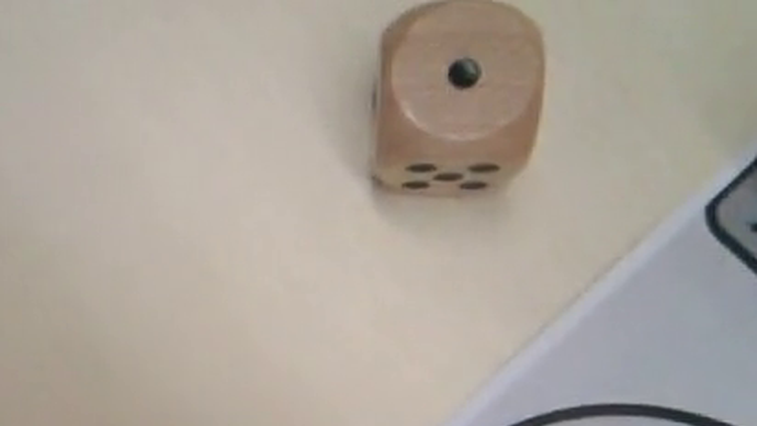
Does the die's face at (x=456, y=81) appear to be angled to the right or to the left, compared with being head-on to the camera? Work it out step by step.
Normal (right, down, forward): x=0.08, y=-0.28, z=-0.96
Result: Right

